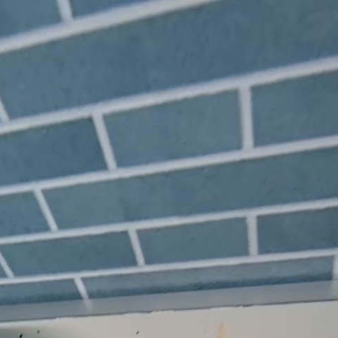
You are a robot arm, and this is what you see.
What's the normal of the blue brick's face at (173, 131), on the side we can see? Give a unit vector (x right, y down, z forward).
x=-0.12, y=0.55, z=-0.82

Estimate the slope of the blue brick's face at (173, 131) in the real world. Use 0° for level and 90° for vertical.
88°

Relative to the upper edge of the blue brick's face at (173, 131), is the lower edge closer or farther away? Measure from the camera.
farther away

